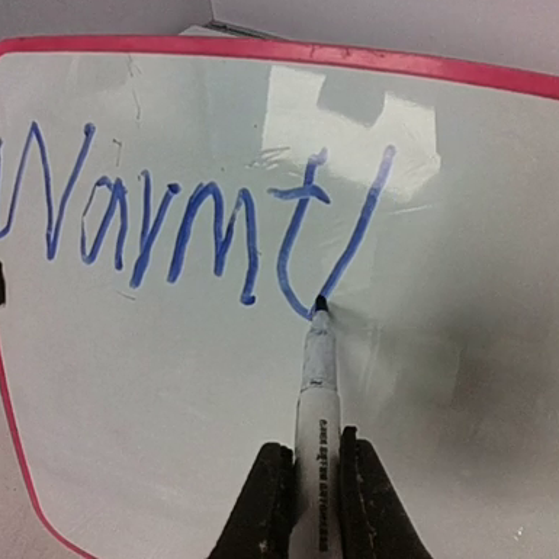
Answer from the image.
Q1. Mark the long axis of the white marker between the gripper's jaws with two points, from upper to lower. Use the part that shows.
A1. column 322, row 296 and column 316, row 558

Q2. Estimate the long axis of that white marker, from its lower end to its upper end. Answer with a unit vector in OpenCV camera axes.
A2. (0.09, -0.39, 0.92)

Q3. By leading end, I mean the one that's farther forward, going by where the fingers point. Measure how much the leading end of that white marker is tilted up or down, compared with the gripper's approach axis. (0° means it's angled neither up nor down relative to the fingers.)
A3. 11 deg down

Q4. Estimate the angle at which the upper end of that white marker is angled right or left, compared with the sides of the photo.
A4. 1 deg right

